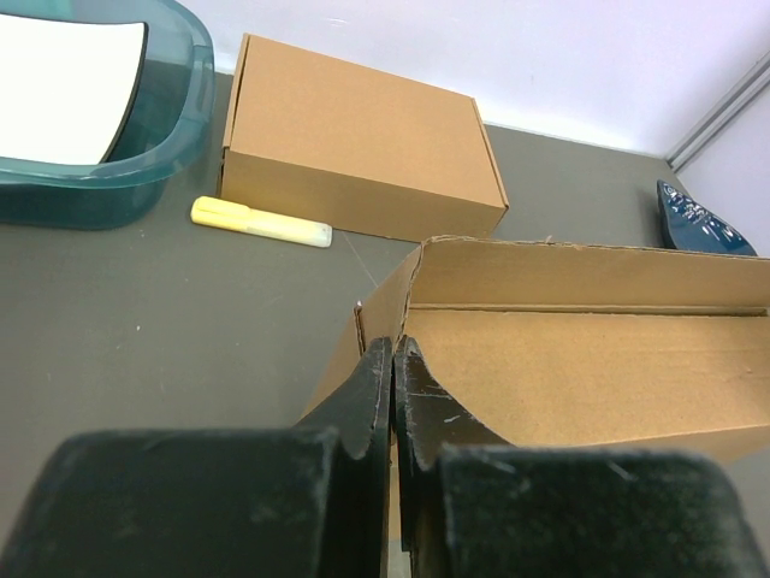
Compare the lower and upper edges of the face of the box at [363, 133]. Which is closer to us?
lower

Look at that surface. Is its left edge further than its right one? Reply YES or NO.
NO

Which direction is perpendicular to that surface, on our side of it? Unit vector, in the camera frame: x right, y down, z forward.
x=0.32, y=-0.55, z=-0.77

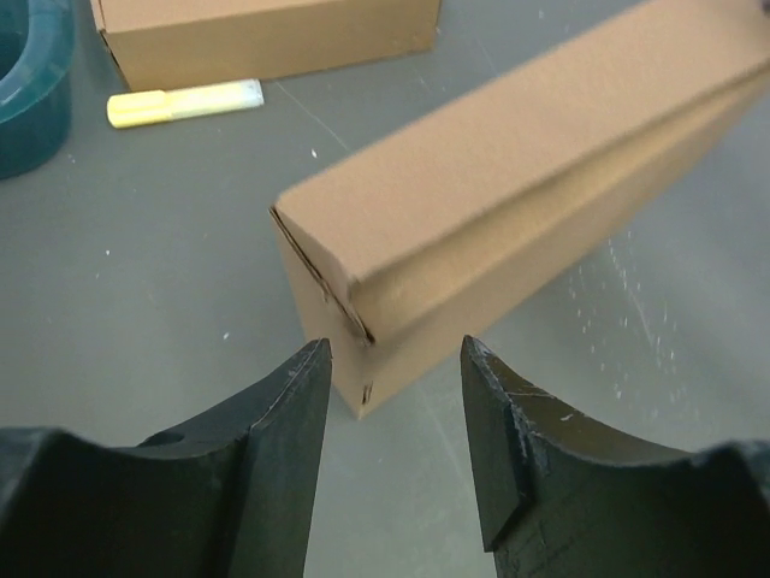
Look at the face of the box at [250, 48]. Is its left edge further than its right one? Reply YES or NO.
NO

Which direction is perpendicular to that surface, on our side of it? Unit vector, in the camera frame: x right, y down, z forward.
x=0.33, y=0.86, z=-0.40

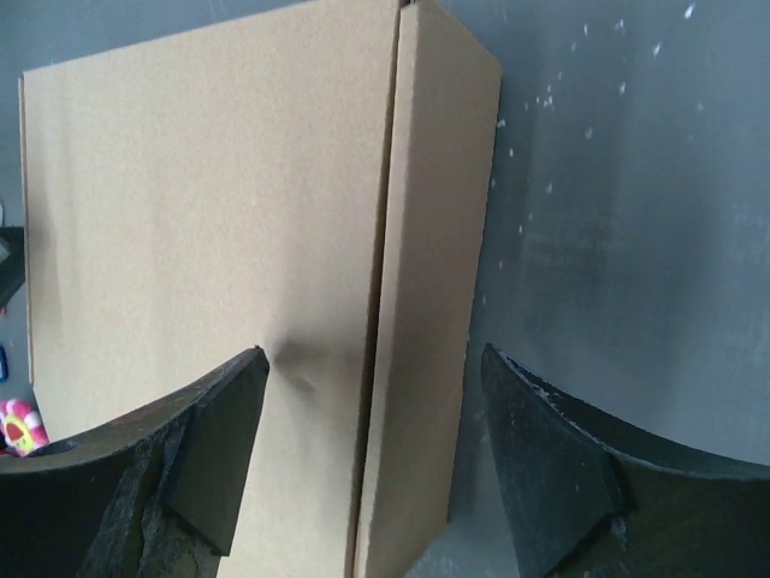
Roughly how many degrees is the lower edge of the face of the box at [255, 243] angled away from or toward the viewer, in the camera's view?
1° away

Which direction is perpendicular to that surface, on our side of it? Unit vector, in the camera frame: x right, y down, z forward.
x=-0.58, y=0.08, z=-0.81

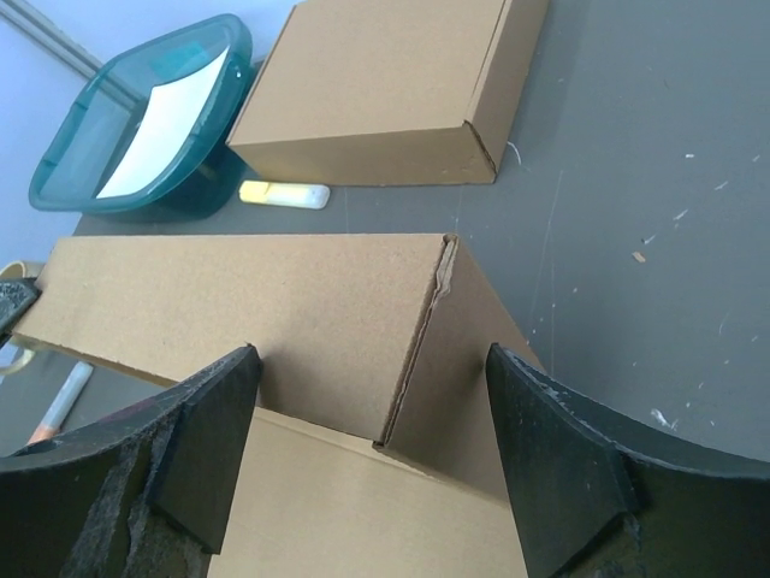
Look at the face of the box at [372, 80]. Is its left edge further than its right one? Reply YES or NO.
YES

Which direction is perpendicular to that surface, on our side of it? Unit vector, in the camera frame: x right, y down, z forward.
x=-0.49, y=-0.38, z=-0.78

